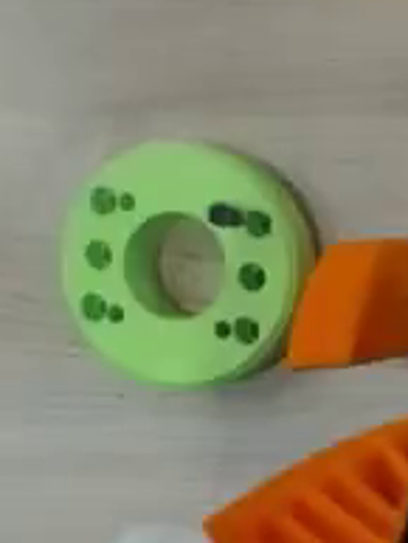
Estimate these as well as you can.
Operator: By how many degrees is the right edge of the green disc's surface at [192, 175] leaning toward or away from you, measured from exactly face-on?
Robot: toward by 29 deg
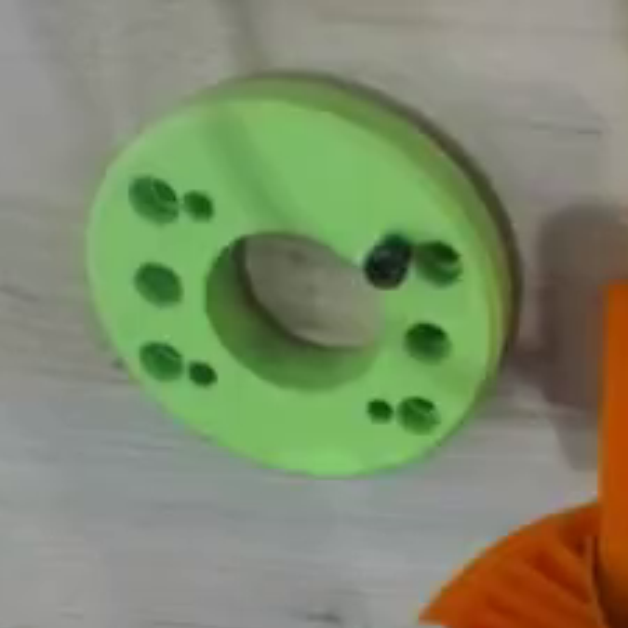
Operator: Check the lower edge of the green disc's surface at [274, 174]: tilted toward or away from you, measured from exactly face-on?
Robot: away
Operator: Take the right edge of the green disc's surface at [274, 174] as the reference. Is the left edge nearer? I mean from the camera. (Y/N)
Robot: N
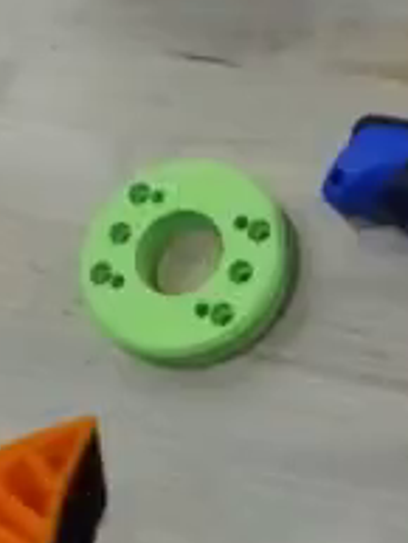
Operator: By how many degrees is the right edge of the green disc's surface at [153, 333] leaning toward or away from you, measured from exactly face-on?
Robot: toward by 22 deg
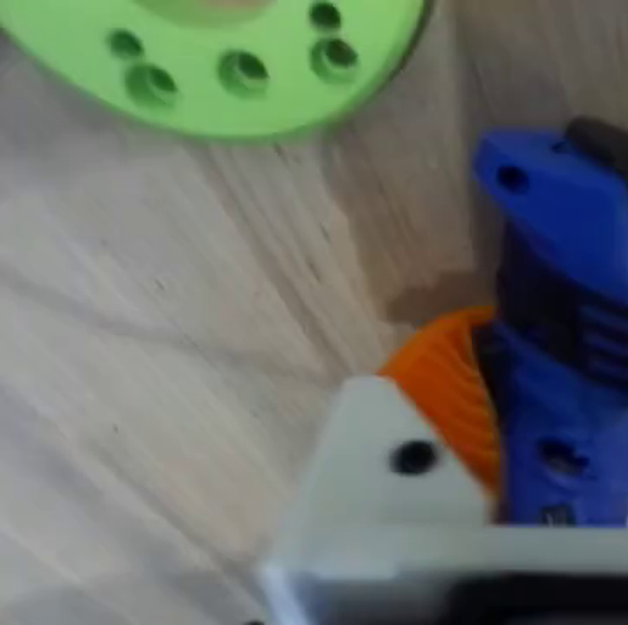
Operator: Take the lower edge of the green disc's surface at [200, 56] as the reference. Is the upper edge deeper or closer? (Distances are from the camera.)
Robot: closer
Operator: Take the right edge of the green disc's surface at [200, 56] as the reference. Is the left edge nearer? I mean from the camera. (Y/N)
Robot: N
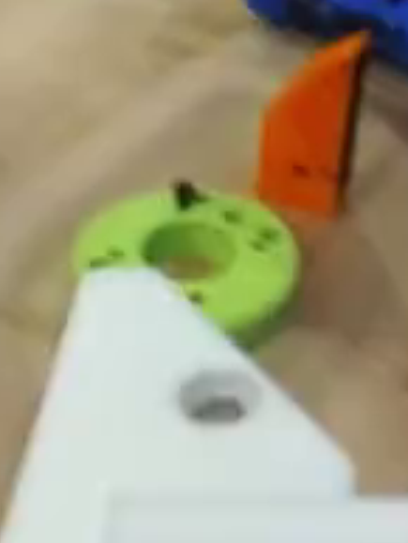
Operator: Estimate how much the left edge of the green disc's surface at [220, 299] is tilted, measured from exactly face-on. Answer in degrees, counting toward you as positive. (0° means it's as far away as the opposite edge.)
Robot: 3
